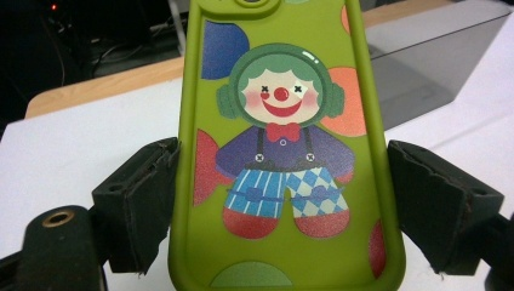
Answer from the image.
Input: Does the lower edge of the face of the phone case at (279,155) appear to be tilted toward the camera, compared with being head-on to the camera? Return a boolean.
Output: true
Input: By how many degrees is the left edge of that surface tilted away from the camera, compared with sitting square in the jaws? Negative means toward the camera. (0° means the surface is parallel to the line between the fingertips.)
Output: 1
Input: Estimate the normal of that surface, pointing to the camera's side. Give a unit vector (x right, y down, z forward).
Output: [-0.02, -0.27, -0.96]
